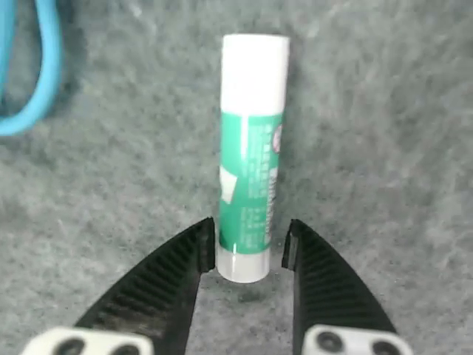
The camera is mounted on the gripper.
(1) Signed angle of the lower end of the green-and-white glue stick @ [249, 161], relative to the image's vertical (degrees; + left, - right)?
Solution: 2
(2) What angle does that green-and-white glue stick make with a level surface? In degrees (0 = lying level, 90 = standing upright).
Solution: 2°.
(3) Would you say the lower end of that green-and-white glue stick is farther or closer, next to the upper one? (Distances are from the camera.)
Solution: Farther.
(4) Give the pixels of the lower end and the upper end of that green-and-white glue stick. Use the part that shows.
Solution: [244, 283] and [254, 34]
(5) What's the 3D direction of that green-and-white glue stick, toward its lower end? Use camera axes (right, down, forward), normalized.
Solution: x=-0.02, y=0.94, z=0.33
